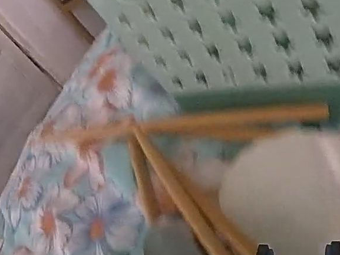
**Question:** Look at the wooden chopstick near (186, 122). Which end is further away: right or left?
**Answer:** left

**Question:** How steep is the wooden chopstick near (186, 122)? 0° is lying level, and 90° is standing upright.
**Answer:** 1°

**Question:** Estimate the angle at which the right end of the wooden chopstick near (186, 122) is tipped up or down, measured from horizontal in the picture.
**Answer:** up by 6°

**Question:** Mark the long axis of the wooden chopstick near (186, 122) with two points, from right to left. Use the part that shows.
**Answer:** (328, 111) and (45, 140)

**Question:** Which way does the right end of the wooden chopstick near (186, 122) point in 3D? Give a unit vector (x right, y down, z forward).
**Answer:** x=0.72, y=-0.07, z=-0.69

